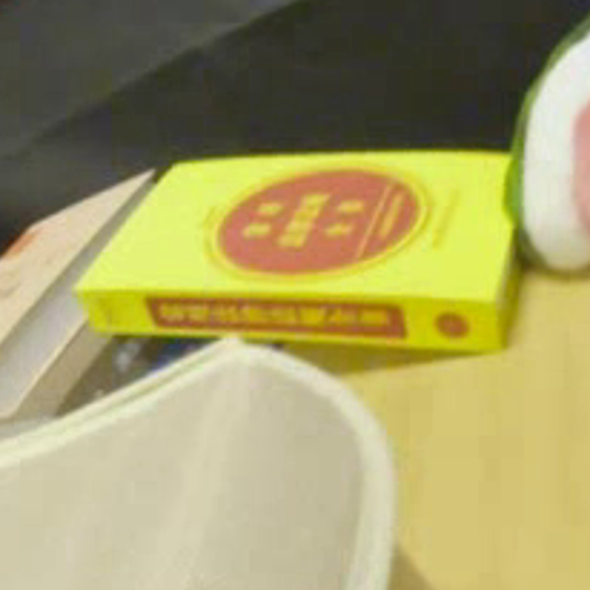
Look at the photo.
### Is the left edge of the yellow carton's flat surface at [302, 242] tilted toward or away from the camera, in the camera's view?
Away

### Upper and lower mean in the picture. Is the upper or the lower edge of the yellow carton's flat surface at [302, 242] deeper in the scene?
Upper

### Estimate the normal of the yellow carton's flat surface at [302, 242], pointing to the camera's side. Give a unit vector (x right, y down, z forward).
(-0.24, -0.73, -0.64)

